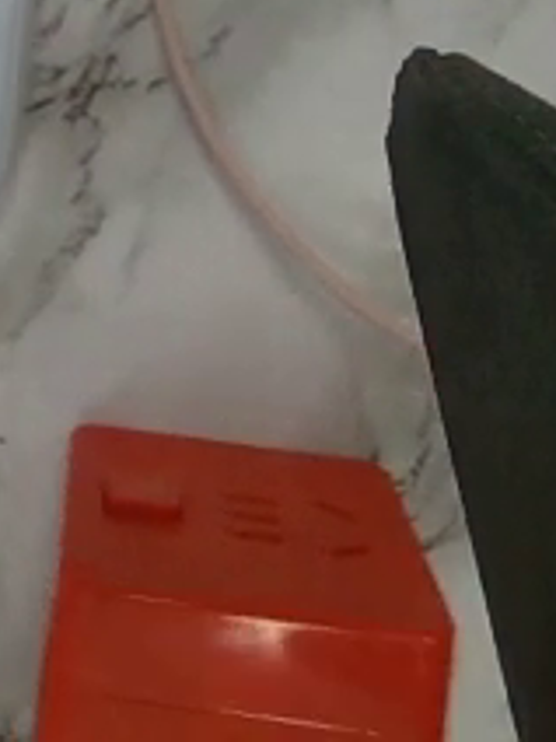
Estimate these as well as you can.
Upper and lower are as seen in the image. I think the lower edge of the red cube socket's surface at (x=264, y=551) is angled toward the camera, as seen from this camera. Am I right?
yes
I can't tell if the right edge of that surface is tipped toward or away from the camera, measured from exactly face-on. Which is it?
away
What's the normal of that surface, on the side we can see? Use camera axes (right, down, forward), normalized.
x=0.15, y=-0.93, z=-0.33
